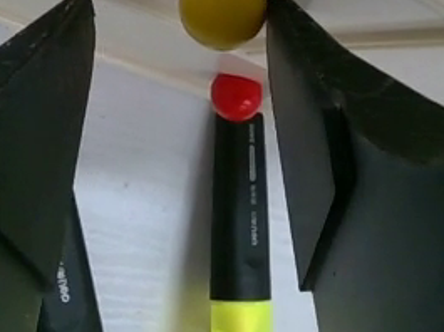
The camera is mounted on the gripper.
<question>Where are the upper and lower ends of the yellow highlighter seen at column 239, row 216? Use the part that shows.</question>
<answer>column 237, row 113 and column 242, row 331</answer>
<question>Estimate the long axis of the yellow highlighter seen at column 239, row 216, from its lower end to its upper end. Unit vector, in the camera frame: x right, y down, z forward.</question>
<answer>(-0.01, -1.00, 0.10)</answer>
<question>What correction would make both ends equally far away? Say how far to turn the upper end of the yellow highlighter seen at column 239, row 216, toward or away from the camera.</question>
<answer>turn it toward the camera by 2 degrees</answer>
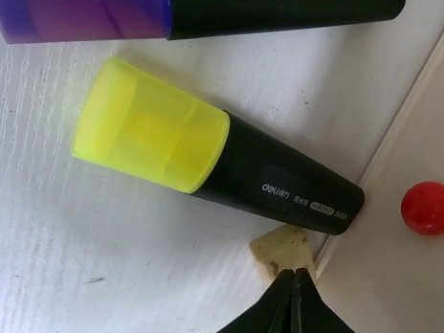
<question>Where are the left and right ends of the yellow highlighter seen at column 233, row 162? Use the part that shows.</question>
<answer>column 86, row 100 and column 358, row 215</answer>
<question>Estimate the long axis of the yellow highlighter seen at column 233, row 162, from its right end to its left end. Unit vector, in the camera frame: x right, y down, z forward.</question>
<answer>(-0.80, -0.32, -0.50)</answer>
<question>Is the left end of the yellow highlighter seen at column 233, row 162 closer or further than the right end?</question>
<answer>closer</answer>
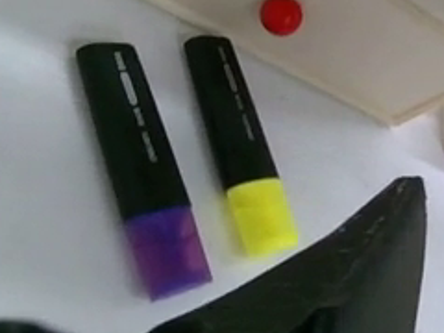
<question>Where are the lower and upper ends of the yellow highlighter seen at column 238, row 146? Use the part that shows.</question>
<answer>column 273, row 256 and column 203, row 35</answer>
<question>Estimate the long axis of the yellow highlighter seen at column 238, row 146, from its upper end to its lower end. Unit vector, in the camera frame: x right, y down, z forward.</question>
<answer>(0.28, 0.93, -0.23)</answer>
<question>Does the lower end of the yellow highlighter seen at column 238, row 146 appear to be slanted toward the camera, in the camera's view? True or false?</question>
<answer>true</answer>
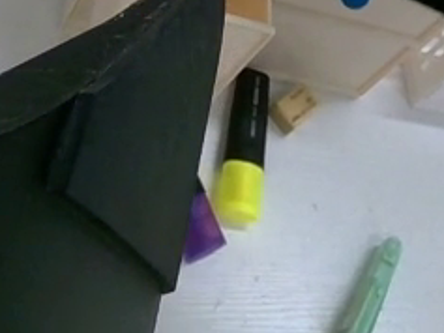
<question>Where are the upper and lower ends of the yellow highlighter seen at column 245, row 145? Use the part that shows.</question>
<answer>column 254, row 68 and column 234, row 227</answer>
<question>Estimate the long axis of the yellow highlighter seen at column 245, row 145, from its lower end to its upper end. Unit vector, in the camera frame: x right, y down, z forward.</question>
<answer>(0.11, -0.89, 0.45)</answer>
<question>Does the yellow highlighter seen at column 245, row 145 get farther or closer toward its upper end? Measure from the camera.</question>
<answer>farther</answer>
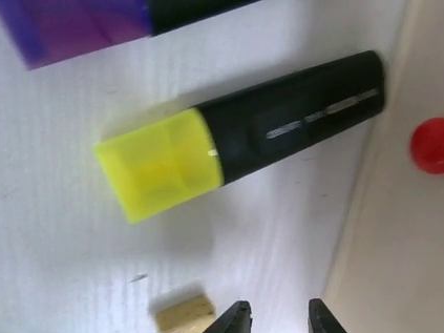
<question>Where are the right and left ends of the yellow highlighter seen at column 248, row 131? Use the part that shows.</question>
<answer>column 386, row 74 and column 111, row 189</answer>
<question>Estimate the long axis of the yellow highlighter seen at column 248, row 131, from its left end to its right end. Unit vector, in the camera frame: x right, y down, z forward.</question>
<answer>(0.87, -0.40, 0.28)</answer>
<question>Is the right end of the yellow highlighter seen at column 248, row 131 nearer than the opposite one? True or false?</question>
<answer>false</answer>
